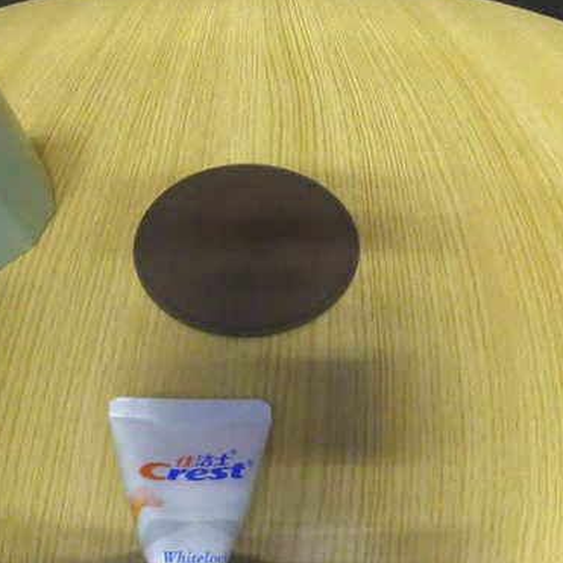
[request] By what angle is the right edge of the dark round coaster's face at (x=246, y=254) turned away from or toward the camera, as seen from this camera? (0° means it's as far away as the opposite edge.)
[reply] 0 degrees
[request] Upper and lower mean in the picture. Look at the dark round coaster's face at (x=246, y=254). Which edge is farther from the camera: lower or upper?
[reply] the upper edge
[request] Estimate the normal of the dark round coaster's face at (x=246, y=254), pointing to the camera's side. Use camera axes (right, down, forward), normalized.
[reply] (0.07, -0.54, -0.84)
